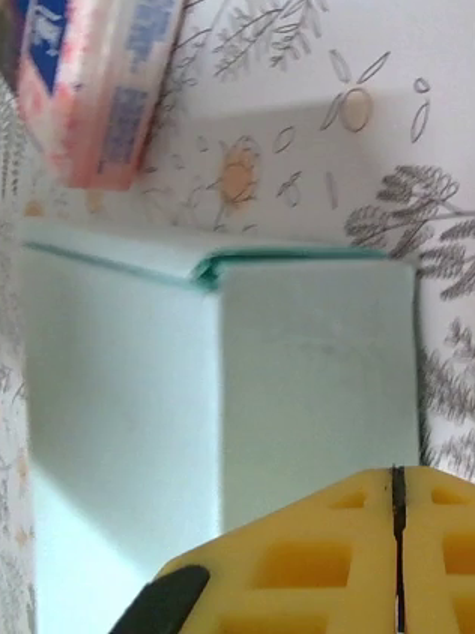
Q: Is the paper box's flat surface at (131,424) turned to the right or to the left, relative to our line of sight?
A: Left.
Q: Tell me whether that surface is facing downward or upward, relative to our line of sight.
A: Down.
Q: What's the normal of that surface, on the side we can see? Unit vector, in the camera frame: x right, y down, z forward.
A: (-0.84, 0.11, -0.52)
